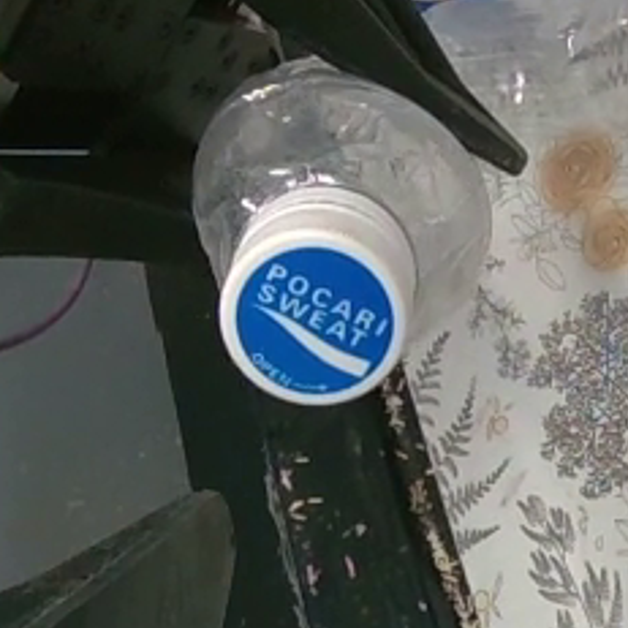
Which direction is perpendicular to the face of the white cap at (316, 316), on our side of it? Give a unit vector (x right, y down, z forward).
x=-0.11, y=0.28, z=-0.95

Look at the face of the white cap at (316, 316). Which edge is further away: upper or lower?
lower

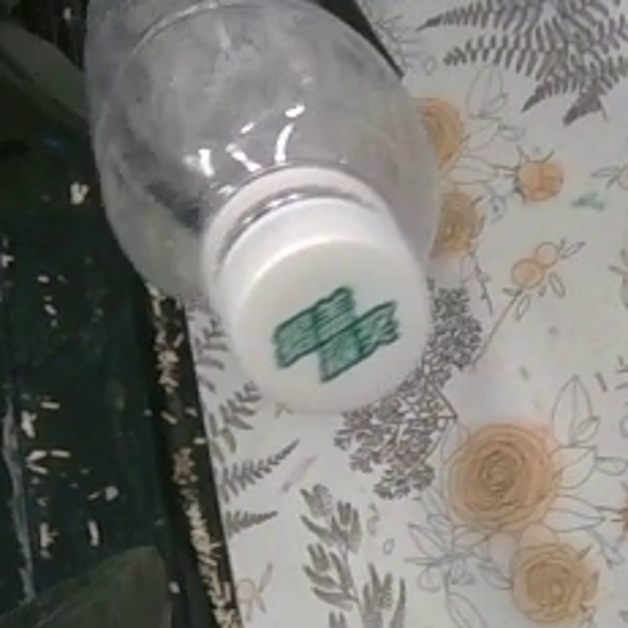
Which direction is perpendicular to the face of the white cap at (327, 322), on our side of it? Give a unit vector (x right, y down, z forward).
x=0.15, y=0.41, z=-0.90

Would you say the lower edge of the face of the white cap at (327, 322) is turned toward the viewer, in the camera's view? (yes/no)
no

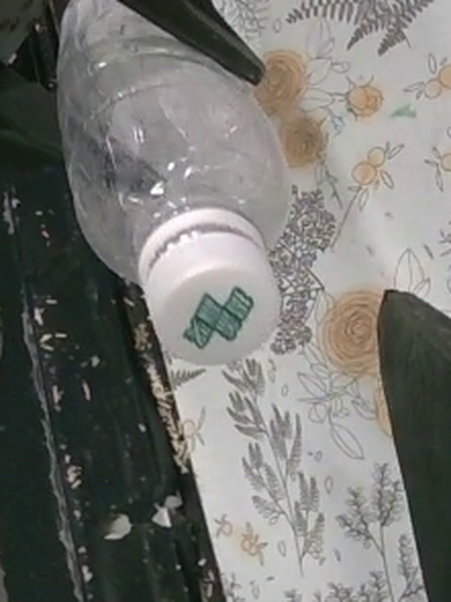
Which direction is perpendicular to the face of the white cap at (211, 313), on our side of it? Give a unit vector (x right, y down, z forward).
x=0.17, y=0.56, z=-0.81

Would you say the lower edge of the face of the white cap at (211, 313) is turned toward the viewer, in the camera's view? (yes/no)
no

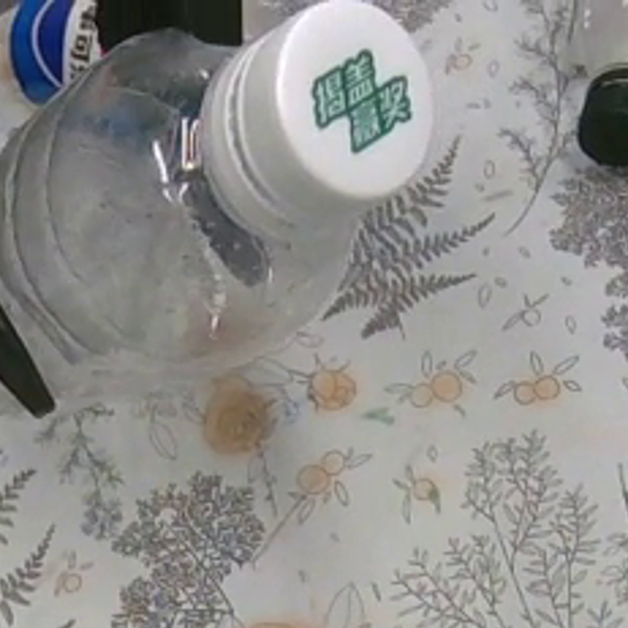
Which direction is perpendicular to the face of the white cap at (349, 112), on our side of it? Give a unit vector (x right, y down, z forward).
x=0.46, y=-0.11, z=-0.88

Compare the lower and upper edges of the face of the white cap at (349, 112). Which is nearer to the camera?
lower

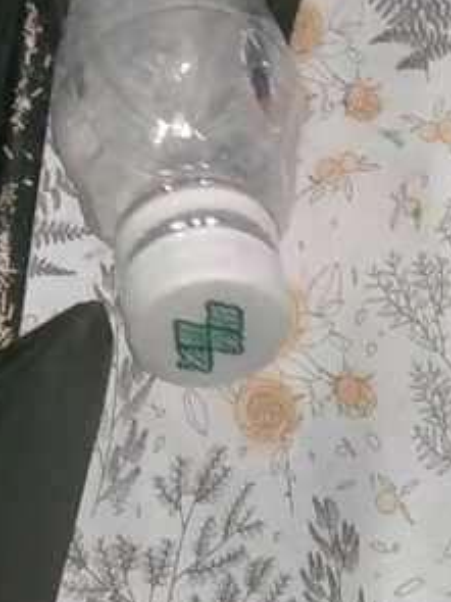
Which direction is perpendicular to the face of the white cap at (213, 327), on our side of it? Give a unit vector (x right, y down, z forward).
x=0.13, y=0.66, z=-0.74

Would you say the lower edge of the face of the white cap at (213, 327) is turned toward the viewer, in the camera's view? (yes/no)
no

